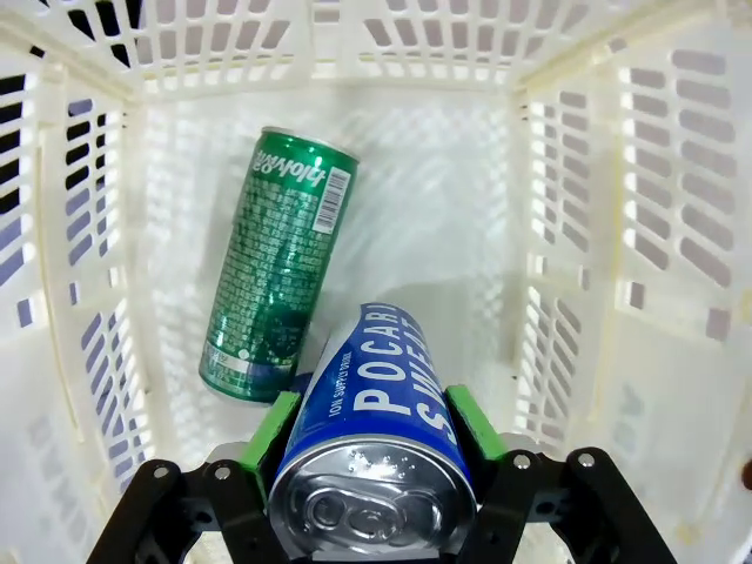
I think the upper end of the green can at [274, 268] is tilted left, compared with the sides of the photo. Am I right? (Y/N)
N

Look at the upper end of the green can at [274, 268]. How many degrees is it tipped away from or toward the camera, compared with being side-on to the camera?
toward by 12 degrees

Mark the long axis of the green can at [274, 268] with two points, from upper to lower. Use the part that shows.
[315, 139] and [241, 399]

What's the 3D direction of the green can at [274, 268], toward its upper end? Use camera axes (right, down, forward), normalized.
(0.31, -0.94, -0.15)

